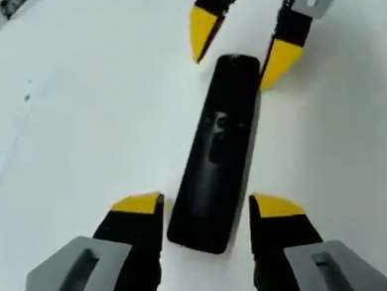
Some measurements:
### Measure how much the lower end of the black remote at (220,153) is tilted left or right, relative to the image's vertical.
14 degrees left

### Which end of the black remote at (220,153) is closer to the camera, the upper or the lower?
The lower end

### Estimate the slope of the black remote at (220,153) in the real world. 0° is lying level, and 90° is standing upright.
0 degrees

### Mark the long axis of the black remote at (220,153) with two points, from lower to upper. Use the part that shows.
(195,249) and (241,55)

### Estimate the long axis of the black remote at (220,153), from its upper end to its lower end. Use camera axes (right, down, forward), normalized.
[-0.27, 0.92, -0.29]

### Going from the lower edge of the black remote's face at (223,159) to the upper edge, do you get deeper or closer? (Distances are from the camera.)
Deeper

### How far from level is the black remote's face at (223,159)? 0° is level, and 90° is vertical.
6 degrees

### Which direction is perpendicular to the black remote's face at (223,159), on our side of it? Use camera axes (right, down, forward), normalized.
[-0.08, -0.32, -0.94]

